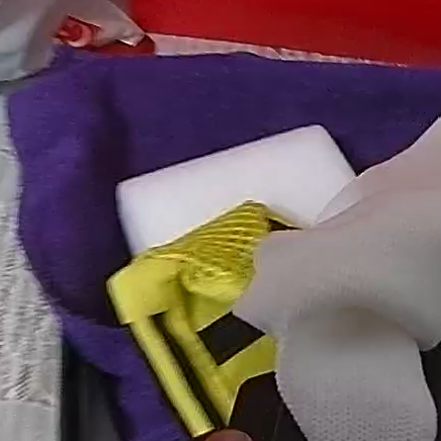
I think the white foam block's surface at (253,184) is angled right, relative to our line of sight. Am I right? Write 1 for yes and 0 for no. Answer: 1
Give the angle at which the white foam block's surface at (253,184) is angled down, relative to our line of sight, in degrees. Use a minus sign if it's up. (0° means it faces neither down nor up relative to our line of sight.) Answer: -34
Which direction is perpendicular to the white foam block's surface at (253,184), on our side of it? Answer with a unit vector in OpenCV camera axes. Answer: x=0.09, y=-0.50, z=-0.86
